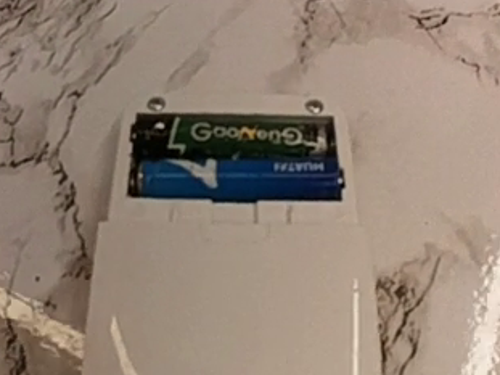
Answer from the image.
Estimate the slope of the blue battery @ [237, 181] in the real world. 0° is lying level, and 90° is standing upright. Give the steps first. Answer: Ends: right [343, 181]; left [132, 181]
Axis, left to right (right, down, forward): [1.00, 0.00, 0.06]
Up: [0.04, -0.47, -0.88]
Result: 1°
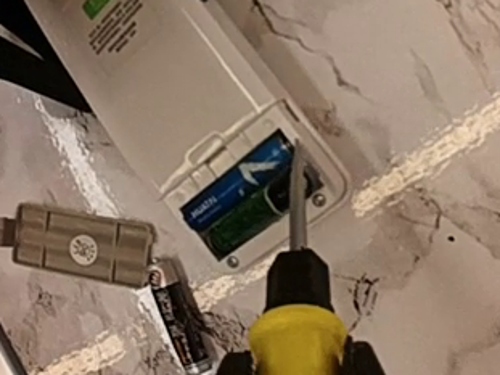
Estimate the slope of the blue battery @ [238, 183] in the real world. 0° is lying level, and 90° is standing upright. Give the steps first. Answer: Ends: right [290, 144]; left [186, 222]
Axis, left to right (right, down, forward): [0.74, -0.55, -0.39]
Up: [-0.14, -0.05, -0.99]
Result: 18°
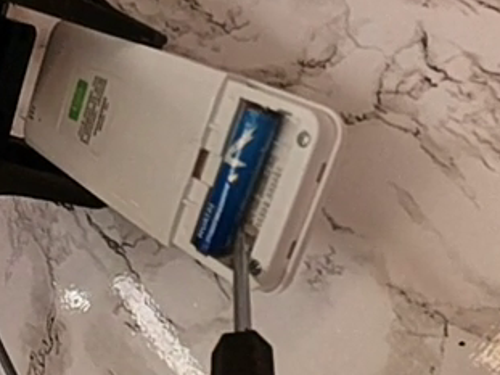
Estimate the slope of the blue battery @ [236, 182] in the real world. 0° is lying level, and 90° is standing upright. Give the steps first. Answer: Ends: lower [208, 255]; upper [263, 108]
Axis, upper to lower (right, down, forward): [-0.35, 0.92, 0.15]
Up: [-0.37, -0.35, -0.86]
Result: 19°
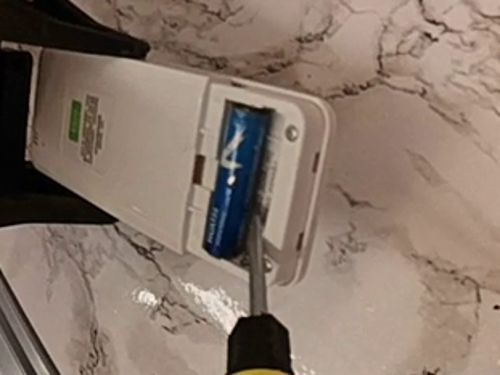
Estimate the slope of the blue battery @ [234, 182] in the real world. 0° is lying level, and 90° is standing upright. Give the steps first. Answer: Ends: upper [249, 106]; lower [220, 257]
Axis, lower to upper (right, down, forward): [0.19, -0.96, -0.20]
Up: [-0.51, -0.24, -0.82]
Result: 17°
